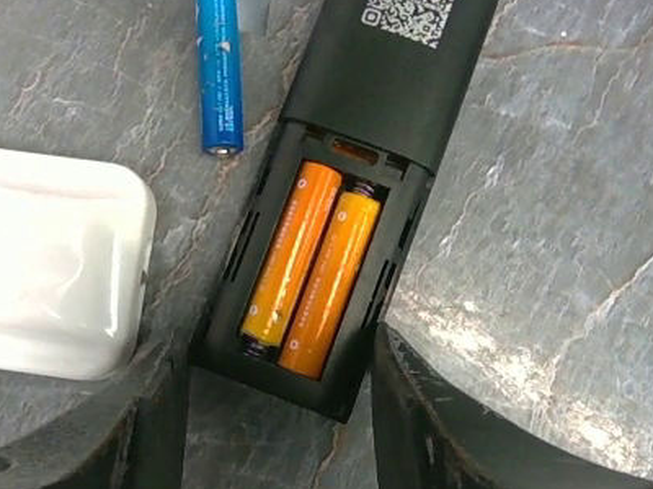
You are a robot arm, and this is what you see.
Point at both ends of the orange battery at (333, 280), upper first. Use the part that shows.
(366, 186) and (299, 373)

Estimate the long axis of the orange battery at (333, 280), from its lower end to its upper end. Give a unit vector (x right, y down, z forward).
x=0.33, y=-0.93, z=0.13

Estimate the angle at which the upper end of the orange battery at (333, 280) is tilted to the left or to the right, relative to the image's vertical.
20° right.

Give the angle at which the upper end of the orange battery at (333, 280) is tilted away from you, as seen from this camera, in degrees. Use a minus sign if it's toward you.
5

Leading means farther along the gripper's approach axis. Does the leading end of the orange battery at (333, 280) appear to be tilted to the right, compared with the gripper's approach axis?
Yes.

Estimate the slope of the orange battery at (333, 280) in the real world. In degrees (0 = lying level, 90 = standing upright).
2°.

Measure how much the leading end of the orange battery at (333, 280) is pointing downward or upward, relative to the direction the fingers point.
36° up.

